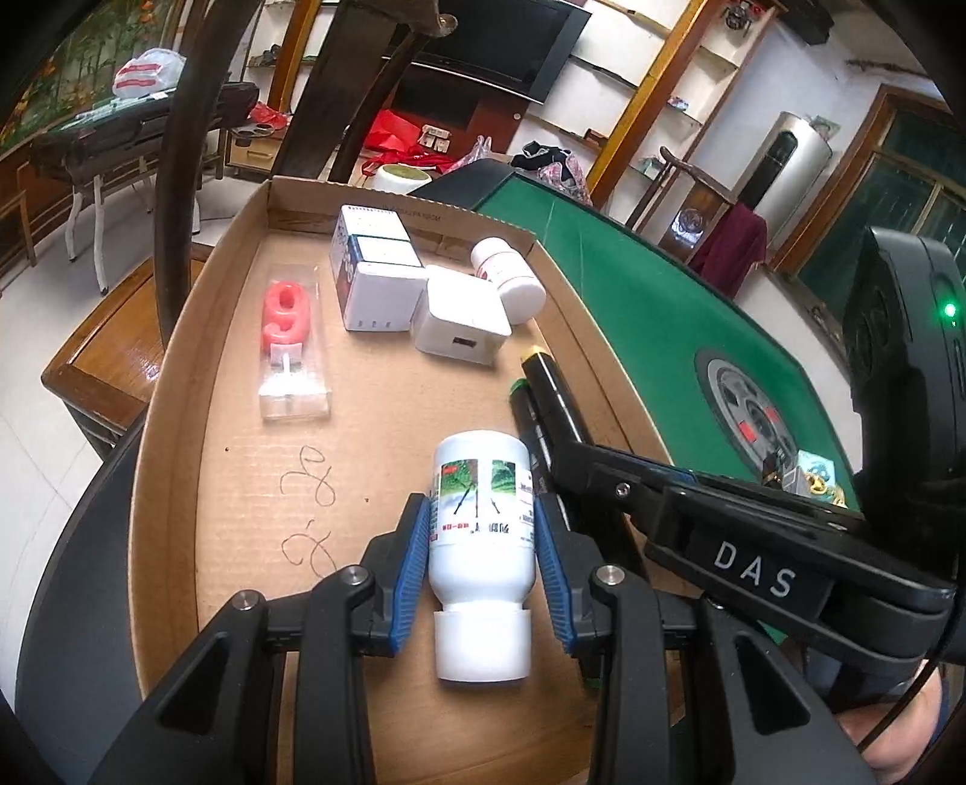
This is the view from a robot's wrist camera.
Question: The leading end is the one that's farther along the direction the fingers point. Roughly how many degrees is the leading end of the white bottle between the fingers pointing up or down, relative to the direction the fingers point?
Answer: Up by 46°.

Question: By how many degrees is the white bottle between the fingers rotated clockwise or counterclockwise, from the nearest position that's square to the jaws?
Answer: Clockwise by 2°.

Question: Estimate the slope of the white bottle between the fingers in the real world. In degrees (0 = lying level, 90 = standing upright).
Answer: 10°.

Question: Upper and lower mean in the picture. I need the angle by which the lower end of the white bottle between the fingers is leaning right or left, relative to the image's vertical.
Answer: Left by 1°.

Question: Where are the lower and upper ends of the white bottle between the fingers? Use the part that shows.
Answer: [480, 682] and [485, 430]

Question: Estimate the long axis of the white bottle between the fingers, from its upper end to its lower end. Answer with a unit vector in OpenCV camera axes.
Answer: [-0.02, 0.86, -0.52]

